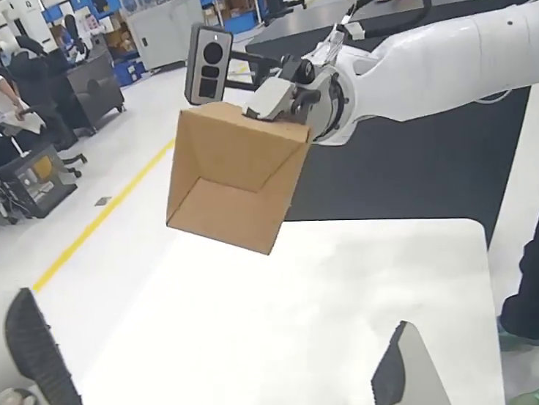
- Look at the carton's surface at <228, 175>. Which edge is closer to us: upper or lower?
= the upper edge
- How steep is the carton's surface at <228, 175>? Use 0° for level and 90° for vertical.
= 78 degrees
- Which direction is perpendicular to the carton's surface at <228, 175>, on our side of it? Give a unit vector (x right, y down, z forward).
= (-0.01, 0.32, -0.95)
